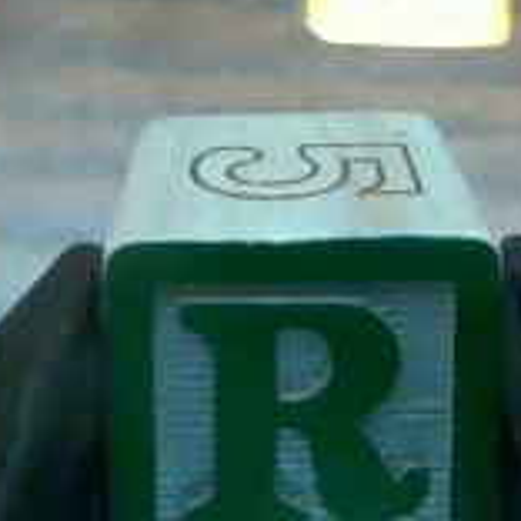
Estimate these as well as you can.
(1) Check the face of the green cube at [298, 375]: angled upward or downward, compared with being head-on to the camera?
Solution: down
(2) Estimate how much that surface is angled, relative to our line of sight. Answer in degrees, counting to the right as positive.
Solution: 4
